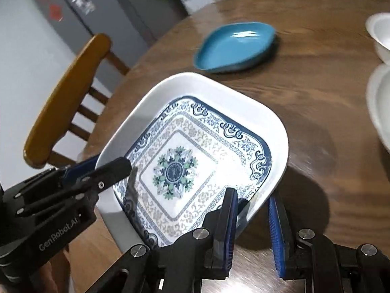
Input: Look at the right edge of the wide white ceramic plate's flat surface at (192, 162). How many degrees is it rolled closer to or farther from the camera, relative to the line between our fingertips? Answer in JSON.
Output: {"direction": "closer", "degrees": 12}
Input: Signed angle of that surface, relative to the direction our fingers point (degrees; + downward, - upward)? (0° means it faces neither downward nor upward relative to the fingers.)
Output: -37
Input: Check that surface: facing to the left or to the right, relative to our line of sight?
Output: Left
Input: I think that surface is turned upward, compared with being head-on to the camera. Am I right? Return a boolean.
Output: True
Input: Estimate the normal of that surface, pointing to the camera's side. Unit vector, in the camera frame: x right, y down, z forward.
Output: x=-0.44, y=-0.36, z=-0.83
